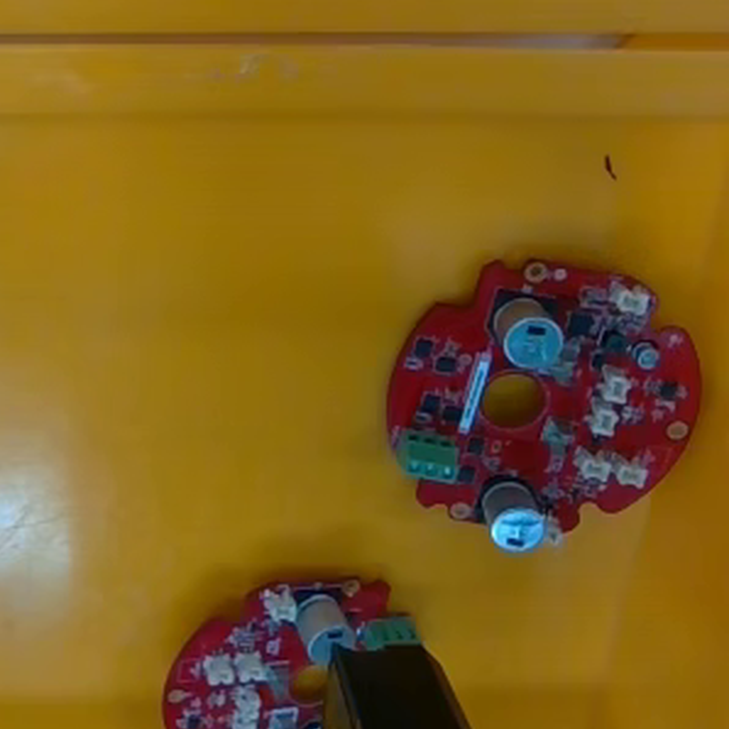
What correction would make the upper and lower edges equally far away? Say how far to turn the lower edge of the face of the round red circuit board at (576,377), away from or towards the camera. Turn it towards the camera by 28°.
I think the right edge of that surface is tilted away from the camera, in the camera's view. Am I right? Yes.
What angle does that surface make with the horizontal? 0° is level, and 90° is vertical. 9°.
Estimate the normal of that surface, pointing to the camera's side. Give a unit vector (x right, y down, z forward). (0.09, 0.45, -0.89)
